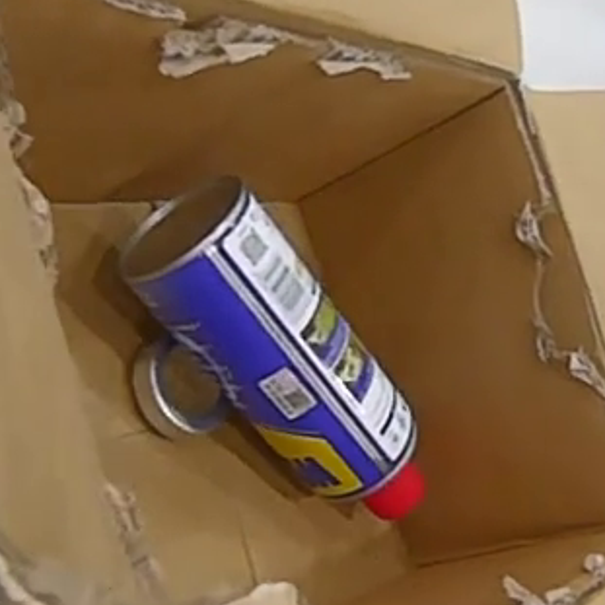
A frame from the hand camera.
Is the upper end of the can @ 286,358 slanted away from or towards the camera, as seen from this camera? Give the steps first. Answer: Ends: upper 162,205; lower 410,510
Axis, lower to upper (right, down, forward): x=-0.54, y=-0.70, z=-0.46
Result: towards
